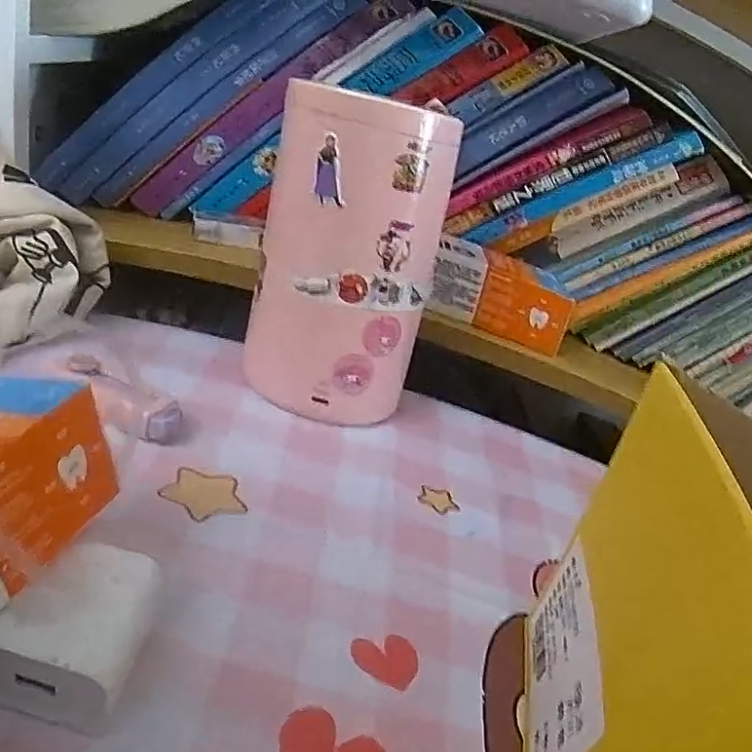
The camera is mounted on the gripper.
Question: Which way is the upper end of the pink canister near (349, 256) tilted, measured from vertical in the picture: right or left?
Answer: Right.

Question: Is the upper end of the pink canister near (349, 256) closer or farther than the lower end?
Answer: Closer.

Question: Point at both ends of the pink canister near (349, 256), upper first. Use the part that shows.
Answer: (373, 94) and (316, 419)

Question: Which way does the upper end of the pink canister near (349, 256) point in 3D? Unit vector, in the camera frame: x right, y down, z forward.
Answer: [0.24, -0.89, -0.38]

